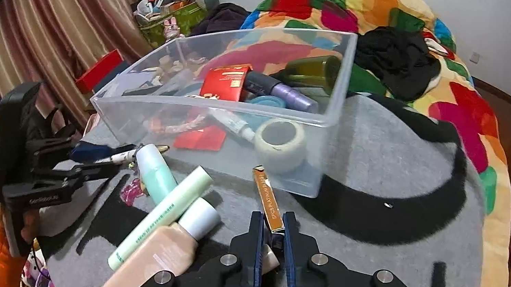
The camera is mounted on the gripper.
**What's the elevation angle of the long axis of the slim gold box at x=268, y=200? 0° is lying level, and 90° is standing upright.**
0°.

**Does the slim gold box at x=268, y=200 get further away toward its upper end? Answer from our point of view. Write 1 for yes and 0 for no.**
1

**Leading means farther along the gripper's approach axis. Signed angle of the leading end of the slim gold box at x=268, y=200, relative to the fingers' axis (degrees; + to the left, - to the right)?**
18

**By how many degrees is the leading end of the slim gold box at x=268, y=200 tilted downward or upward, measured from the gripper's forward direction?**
Up by 34°.

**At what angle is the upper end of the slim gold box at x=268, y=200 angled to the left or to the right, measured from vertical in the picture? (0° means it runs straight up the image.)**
Left by 18°.

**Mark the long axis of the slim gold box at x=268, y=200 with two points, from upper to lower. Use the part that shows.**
x=257, y=166 and x=278, y=233

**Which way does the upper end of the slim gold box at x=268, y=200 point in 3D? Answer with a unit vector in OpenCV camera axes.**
x=-0.22, y=-0.66, z=0.72

